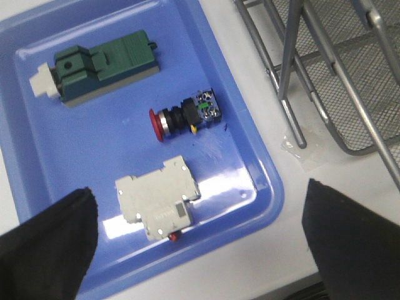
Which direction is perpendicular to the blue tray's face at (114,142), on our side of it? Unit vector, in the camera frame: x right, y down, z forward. [-0.06, -0.20, -0.98]
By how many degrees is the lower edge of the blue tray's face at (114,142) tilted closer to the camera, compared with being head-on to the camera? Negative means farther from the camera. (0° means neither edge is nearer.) 14
